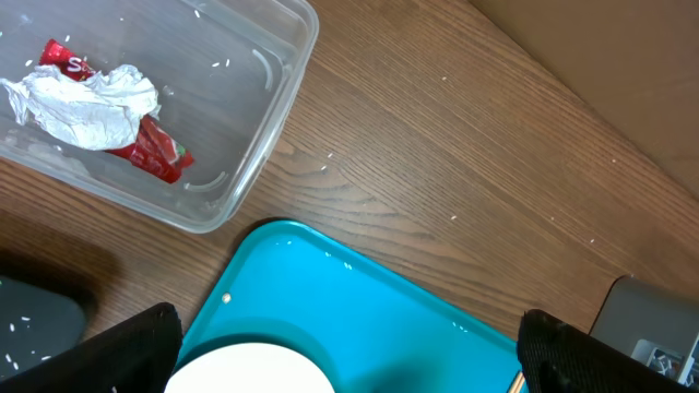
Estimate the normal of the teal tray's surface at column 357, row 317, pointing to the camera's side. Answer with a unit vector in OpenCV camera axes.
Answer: [0.26, 0.04, -0.96]
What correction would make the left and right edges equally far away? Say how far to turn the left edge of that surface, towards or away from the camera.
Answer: Turn it away from the camera by 18 deg.
